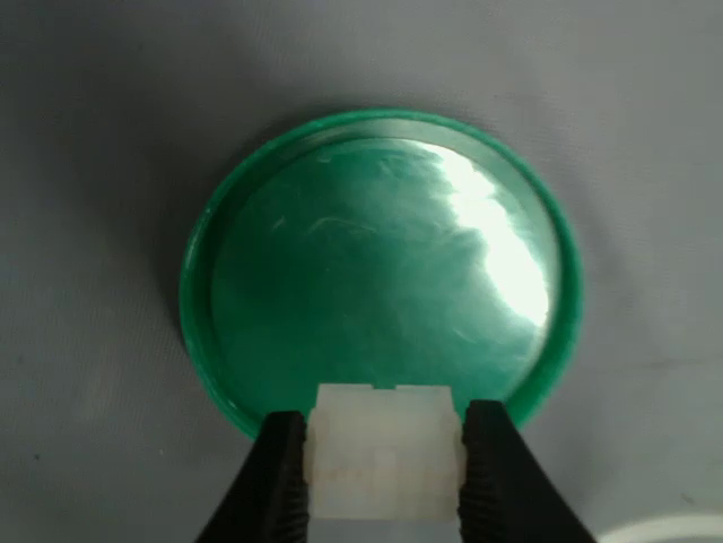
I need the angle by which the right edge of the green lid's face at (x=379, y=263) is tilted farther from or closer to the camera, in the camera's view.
4 degrees farther
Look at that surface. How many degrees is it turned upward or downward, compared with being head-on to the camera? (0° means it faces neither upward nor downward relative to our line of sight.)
21 degrees down
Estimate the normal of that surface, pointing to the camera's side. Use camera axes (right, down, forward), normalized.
x=0.04, y=0.37, z=-0.93
